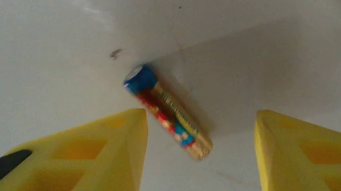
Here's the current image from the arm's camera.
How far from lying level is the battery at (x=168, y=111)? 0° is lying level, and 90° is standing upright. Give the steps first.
Ends: upper (x=132, y=70); lower (x=206, y=155)
Axis, lower to upper (right, down, forward): (-0.58, -0.67, -0.46)
Up: (-0.12, 0.63, -0.77)
Result: 0°
